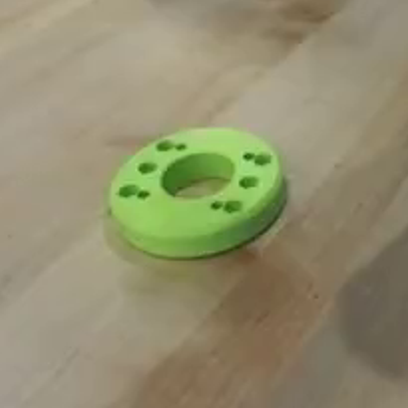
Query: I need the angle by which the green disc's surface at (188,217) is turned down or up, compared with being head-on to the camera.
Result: up by 47°
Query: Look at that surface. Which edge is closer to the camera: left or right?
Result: right
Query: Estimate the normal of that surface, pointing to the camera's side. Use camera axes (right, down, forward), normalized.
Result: (-0.20, -0.72, -0.66)
